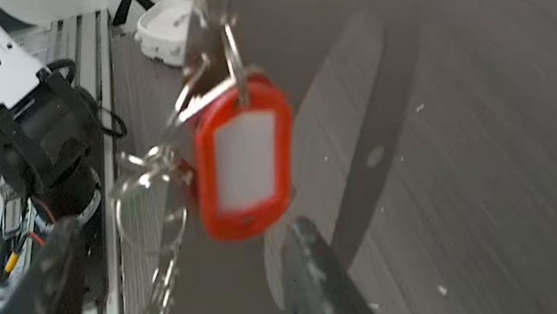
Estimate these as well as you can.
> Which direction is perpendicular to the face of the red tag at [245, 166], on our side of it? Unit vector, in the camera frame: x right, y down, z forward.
[0.24, 0.56, -0.79]
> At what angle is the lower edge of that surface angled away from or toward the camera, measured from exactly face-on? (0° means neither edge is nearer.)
Away by 36°
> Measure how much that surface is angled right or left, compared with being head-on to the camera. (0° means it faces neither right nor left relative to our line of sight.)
Right by 13°
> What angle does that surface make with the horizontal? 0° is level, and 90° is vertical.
74°
